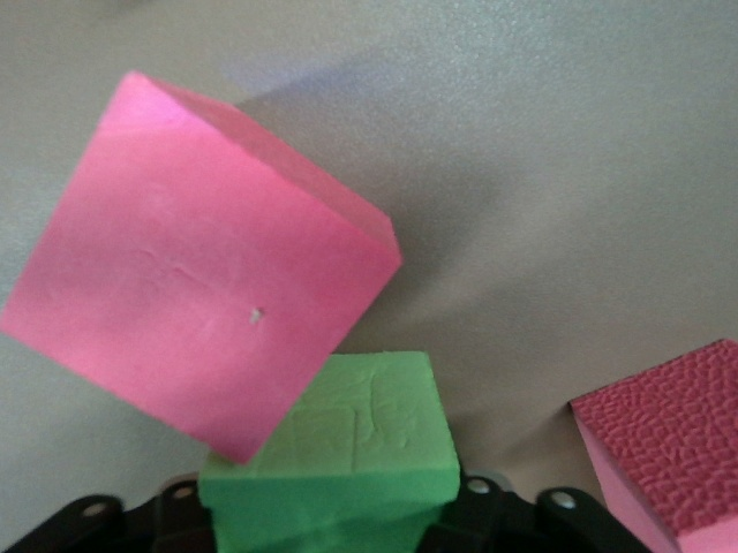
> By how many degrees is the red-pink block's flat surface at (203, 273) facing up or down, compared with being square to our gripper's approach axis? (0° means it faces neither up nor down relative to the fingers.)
down by 9°
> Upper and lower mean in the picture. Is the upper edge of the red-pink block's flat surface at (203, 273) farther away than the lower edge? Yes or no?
no
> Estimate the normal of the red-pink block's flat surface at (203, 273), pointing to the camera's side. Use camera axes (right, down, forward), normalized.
[0.00, 0.27, -0.96]
